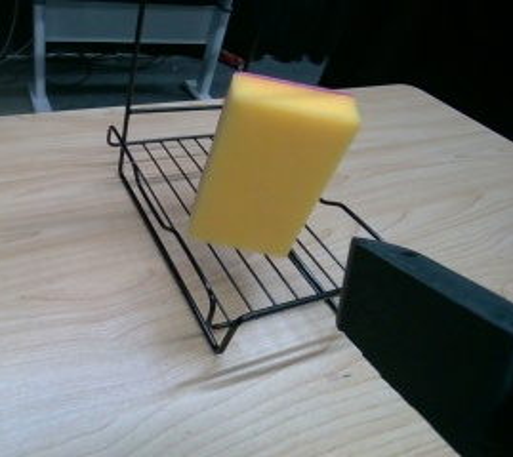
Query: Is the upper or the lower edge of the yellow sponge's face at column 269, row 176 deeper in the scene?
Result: Lower
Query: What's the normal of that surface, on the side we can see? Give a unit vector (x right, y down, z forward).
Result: (0.06, 0.67, -0.74)
